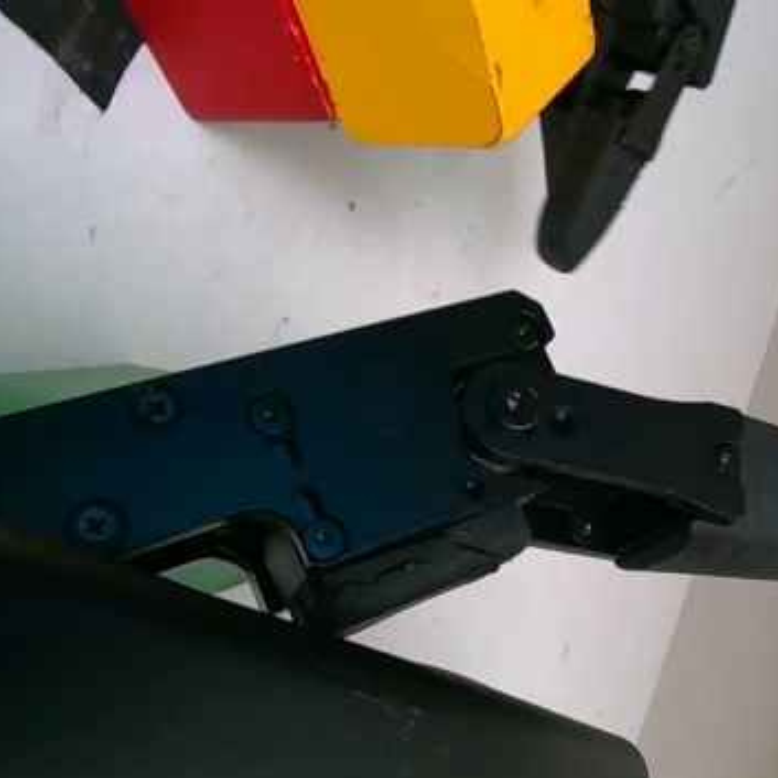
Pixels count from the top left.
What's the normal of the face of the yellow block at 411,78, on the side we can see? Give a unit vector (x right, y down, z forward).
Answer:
(-0.55, 0.64, -0.54)
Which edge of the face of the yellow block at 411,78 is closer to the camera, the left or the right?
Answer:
Right
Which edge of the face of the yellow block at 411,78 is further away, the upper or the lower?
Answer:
Lower
